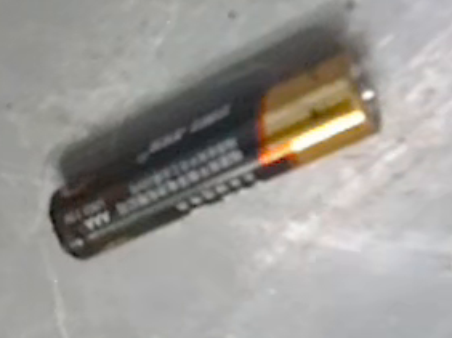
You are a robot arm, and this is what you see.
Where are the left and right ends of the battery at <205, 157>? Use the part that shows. <55, 232> and <367, 77>
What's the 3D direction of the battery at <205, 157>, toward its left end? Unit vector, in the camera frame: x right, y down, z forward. x=-0.87, y=0.40, z=0.30
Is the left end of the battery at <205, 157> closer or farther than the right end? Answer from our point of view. farther
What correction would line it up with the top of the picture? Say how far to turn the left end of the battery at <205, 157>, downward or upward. turn it upward by 26°
